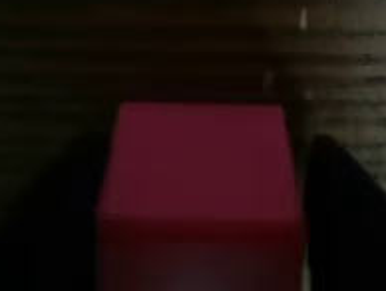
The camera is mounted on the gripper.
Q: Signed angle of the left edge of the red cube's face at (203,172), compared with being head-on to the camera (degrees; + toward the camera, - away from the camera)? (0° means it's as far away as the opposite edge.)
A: 0
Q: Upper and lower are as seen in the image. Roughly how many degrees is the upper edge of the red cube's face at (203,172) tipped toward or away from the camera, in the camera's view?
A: 50 degrees away from the camera
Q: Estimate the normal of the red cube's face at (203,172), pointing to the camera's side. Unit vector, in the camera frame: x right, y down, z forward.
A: x=-0.01, y=-0.79, z=-0.62
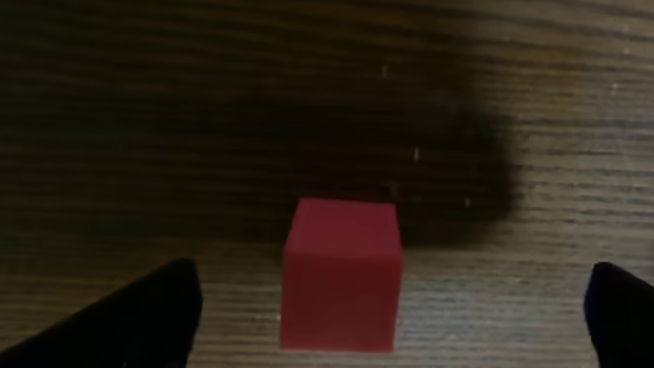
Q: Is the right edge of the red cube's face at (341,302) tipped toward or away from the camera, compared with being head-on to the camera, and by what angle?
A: 3 degrees toward the camera
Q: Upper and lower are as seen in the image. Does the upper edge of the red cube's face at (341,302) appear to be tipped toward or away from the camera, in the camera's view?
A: toward the camera
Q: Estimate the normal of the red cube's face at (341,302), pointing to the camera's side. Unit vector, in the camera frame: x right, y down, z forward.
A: x=-0.09, y=0.27, z=-0.96
